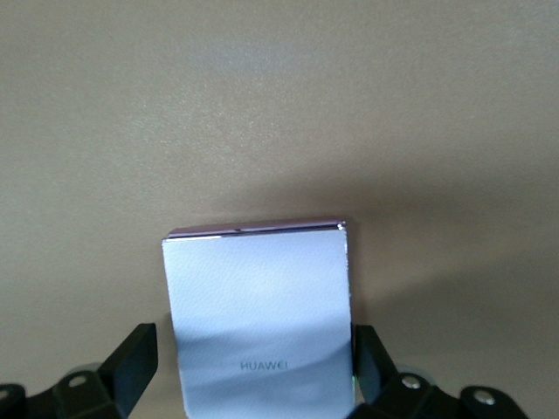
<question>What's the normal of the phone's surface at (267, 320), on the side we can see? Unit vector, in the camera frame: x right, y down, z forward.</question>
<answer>x=-0.07, y=0.14, z=-0.99</answer>
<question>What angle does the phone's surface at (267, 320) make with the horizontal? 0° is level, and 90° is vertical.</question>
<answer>2°</answer>
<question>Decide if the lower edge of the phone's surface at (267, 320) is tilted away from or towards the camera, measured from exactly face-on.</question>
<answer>away</answer>
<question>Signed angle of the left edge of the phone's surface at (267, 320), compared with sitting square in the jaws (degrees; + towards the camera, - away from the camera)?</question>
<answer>-4</answer>
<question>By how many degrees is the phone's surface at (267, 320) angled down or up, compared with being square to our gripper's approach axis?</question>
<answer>2° down</answer>
